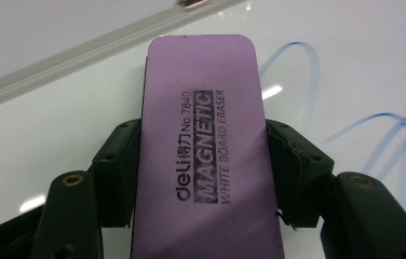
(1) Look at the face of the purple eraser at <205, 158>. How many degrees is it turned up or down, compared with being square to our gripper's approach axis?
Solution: Up by 37 deg
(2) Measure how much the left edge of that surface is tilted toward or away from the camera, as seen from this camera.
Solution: Toward the camera by 4 deg
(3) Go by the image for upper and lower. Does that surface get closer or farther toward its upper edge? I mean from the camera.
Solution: Farther
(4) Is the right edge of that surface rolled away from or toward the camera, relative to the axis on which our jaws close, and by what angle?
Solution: Toward the camera by 2 deg
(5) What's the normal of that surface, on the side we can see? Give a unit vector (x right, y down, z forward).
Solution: x=0.06, y=-0.33, z=-0.94
